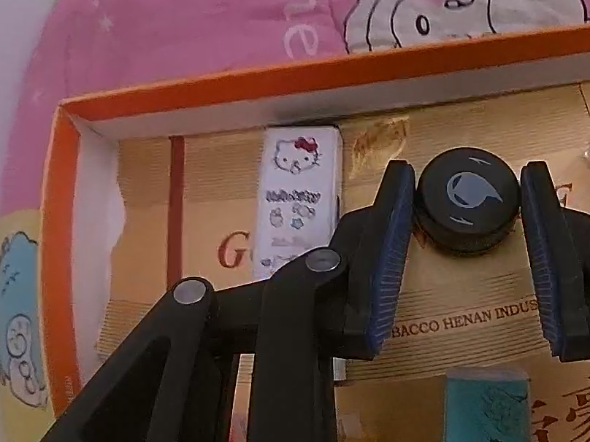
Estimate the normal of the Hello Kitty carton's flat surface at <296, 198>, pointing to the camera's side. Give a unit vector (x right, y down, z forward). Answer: x=-0.23, y=-0.28, z=-0.93
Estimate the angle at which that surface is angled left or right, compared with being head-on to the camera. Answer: Left by 14°.
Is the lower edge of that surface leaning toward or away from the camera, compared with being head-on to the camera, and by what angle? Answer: Toward by 20°.
